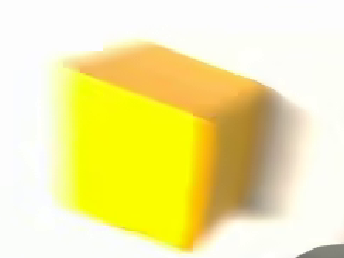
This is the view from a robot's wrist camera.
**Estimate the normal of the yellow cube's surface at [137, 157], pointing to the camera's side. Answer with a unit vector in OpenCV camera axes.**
(-0.47, 0.30, -0.83)

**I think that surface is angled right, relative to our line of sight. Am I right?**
no

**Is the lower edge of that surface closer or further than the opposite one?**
further

